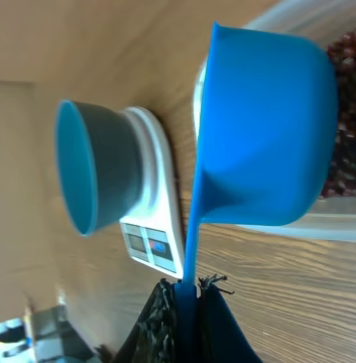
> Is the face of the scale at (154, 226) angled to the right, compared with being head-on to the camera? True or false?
False
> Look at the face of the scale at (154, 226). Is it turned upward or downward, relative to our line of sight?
Down
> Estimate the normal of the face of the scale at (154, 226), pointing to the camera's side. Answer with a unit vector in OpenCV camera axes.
[-0.83, 0.22, -0.52]
